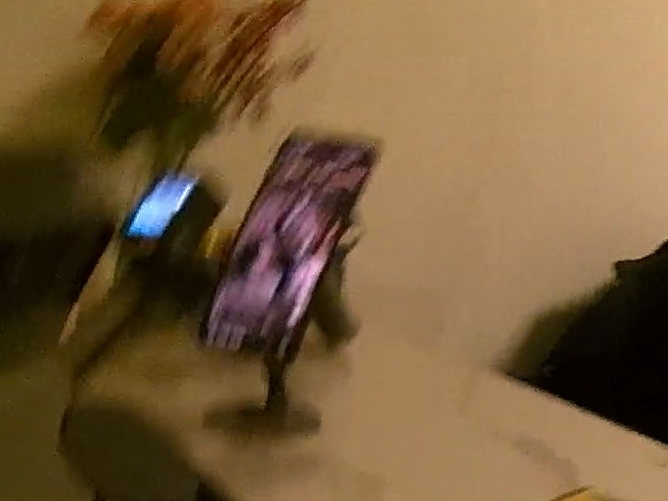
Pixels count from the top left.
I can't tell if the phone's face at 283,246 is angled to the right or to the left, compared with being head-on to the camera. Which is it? Left
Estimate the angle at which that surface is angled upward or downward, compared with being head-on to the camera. 19 deg up
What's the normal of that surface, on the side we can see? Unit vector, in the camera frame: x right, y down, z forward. [-0.30, -0.30, -0.91]
